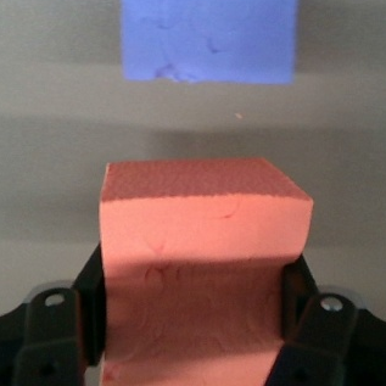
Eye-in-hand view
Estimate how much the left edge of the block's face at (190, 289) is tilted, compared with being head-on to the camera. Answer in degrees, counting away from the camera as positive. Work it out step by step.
Normal (right, down, forward): [0.11, 0.35, -0.93]
Result: -7
